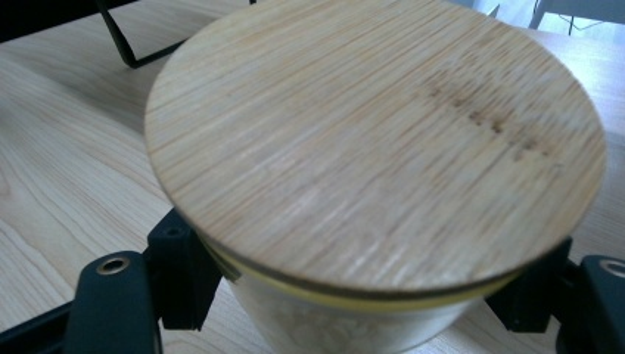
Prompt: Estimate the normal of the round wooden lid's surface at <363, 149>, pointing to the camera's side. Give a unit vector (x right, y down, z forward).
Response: (0.00, -0.56, -0.83)

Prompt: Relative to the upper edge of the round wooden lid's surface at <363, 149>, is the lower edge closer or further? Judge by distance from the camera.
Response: Closer

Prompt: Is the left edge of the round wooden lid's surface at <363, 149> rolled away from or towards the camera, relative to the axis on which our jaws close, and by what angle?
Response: 0°

